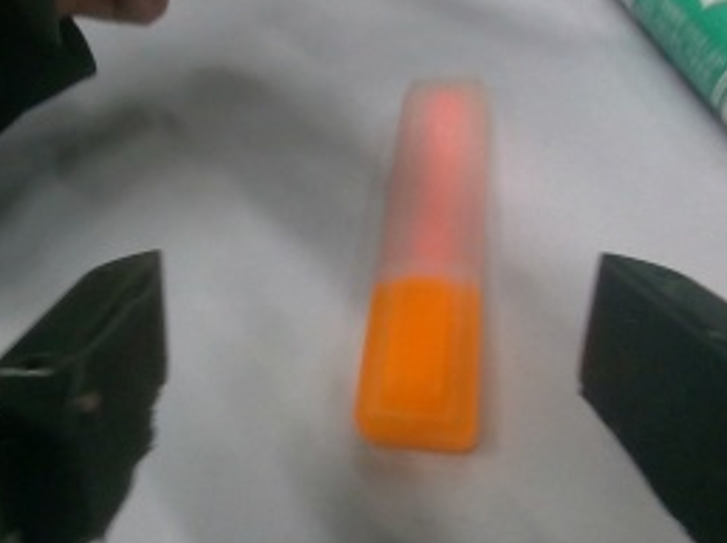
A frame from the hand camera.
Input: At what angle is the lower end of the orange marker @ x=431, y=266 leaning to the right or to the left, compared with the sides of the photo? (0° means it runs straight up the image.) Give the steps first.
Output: Ends: lower x=409, y=449; upper x=453, y=82
Result: 7° to the left.
